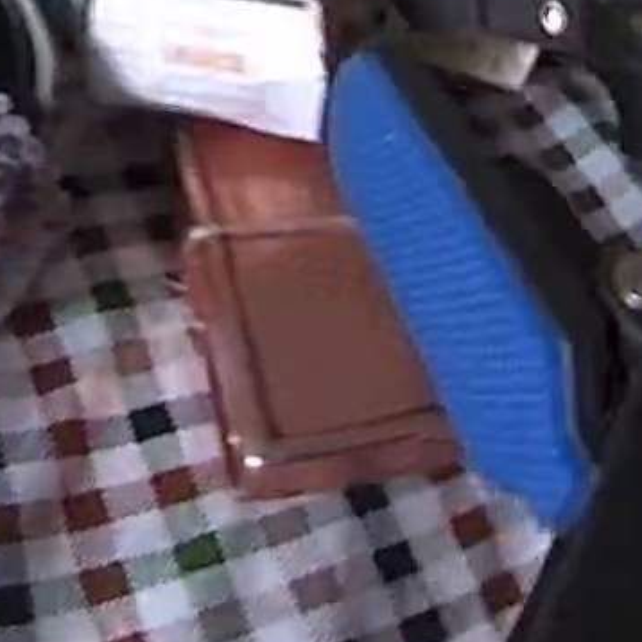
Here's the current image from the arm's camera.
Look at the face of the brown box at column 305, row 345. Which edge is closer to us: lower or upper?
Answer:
Lower.
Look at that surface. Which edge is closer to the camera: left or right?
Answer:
Left.
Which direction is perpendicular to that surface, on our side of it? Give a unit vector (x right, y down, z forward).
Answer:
(0.16, -0.50, -0.85)
